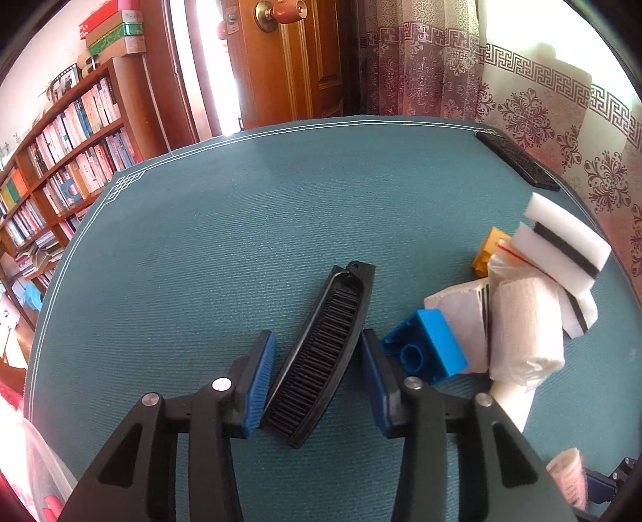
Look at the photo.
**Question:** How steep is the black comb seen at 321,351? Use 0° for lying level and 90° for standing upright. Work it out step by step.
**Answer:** Ends: upper 362,261; lower 277,439
Axis, lower to upper (right, down, forward): [0.41, -0.73, 0.55]
Up: [-0.06, -0.64, -0.76]
Result: 1°

